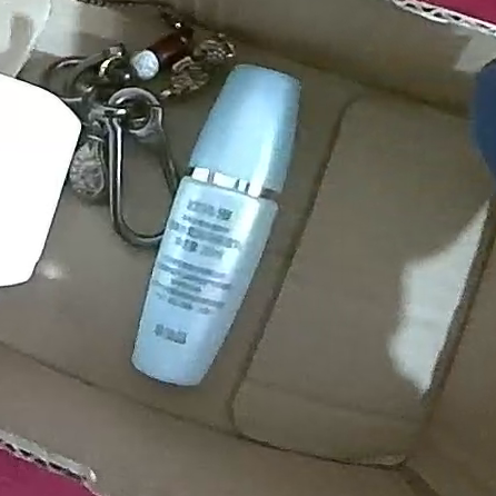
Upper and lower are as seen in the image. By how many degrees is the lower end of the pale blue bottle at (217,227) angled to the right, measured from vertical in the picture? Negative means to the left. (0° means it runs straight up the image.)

-16

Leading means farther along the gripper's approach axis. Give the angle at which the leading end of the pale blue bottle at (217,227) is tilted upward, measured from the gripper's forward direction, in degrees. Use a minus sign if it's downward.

48

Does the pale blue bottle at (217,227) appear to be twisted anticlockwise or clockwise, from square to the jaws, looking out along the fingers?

clockwise

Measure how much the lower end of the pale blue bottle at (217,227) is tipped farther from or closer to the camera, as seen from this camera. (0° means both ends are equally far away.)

farther from the camera by 3°

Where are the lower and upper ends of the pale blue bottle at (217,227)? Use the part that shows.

(169,384) and (261,67)

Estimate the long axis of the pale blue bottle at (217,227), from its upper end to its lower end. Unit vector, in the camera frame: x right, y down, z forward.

(-0.25, 0.97, 0.06)

